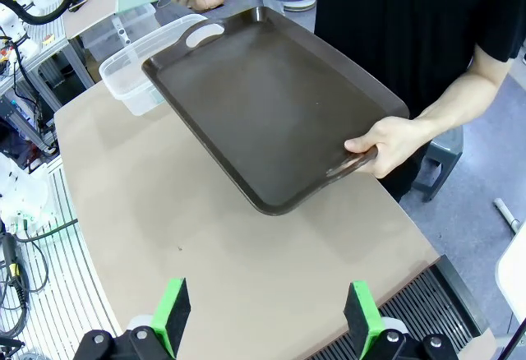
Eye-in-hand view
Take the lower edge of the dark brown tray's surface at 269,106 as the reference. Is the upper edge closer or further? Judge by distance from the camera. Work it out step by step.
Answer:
Normal (right, down, forward): x=-0.05, y=-0.43, z=-0.90
Result: Further.
